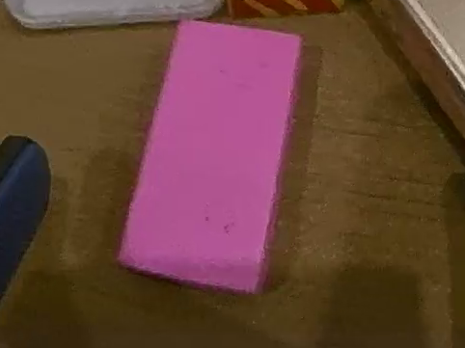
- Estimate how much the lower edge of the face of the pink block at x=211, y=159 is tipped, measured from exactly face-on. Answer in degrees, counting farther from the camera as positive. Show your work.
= Normal (right, down, forward): x=-0.08, y=-0.24, z=-0.97
Result: -15
